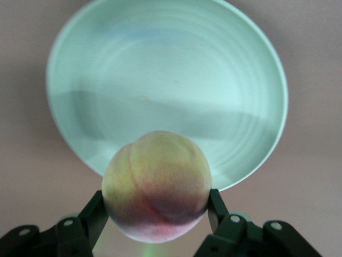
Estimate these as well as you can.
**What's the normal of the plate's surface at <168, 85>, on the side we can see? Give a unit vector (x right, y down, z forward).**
[-0.13, 0.52, -0.84]

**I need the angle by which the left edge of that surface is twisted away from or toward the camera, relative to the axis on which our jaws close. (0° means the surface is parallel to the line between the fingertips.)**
Away from the camera by 8 deg.

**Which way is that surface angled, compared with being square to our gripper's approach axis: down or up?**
Down.

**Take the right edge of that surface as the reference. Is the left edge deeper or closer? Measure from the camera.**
Deeper.

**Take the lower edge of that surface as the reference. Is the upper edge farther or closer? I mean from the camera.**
Closer.

